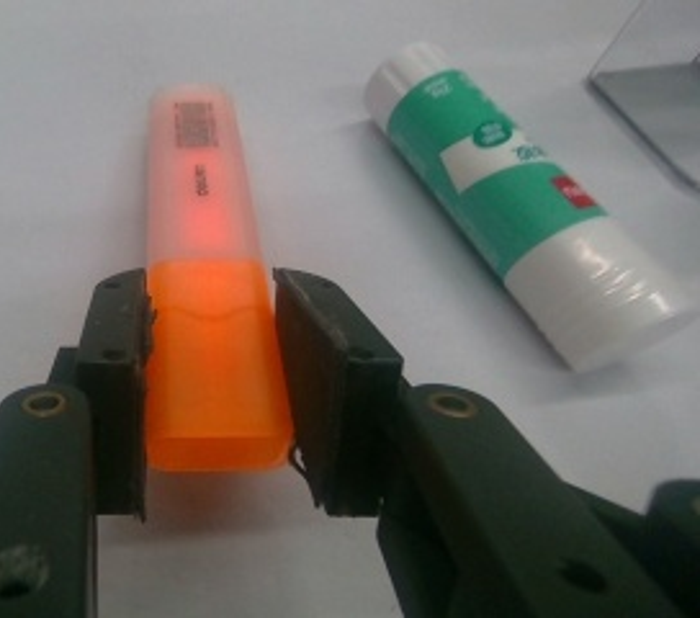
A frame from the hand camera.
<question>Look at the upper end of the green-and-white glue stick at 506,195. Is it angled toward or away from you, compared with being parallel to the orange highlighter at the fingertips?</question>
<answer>Toward me.</answer>
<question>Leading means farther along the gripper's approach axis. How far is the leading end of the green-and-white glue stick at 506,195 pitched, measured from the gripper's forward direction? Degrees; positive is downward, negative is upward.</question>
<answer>-41</answer>
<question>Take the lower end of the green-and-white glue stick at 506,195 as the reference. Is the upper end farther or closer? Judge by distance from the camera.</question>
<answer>Farther.</answer>
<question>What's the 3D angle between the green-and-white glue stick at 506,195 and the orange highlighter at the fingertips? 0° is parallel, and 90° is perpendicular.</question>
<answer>20°.</answer>
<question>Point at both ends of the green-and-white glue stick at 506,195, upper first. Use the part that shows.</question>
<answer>388,59 and 638,349</answer>
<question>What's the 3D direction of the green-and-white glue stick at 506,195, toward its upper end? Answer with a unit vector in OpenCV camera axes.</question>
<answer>x=-0.45, y=-0.81, z=0.36</answer>
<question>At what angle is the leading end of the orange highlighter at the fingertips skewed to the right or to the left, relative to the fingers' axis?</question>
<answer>0°.</answer>
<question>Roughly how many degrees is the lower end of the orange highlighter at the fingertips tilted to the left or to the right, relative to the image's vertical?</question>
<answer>To the right by 4°.</answer>
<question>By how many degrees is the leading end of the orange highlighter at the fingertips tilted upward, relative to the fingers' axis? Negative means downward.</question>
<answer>32</answer>
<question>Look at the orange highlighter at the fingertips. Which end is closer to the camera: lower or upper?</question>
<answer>The lower end.</answer>
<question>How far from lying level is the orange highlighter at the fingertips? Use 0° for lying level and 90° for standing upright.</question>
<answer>7°.</answer>
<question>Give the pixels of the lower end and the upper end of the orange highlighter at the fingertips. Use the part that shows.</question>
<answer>222,471 and 192,85</answer>
